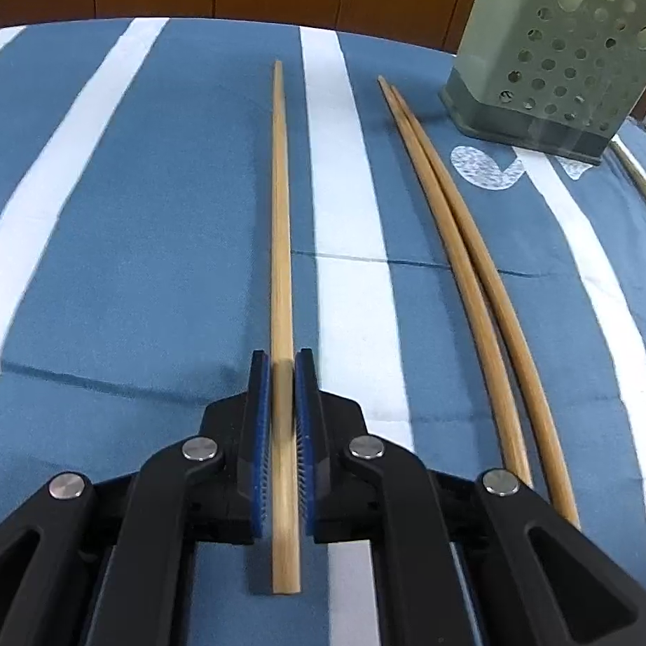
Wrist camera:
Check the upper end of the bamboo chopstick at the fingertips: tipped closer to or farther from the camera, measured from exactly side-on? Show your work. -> Ends: upper (278,61); lower (286,593)
Axis, lower to upper (right, down, forward): (-0.07, -0.86, 0.51)
Result: Farther from the camera.
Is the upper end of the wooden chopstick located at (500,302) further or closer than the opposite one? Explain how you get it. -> Ends: upper (391,85); lower (569,530)
Axis, lower to upper (right, down, forward): (-0.16, -0.87, 0.47)
Result: Further.
